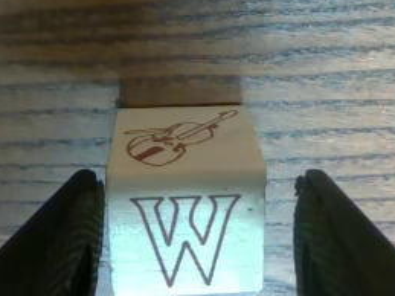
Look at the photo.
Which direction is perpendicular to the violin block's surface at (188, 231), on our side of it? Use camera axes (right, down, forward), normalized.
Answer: x=0.09, y=0.36, z=-0.93
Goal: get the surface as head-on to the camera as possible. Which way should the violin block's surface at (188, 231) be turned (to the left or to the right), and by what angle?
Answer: turn it left by 5 deg
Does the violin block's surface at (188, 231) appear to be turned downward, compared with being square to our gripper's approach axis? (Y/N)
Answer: N
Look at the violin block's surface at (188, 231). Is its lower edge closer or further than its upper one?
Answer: further
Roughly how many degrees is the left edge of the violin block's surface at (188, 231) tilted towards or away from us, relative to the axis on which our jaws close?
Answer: towards by 4 deg
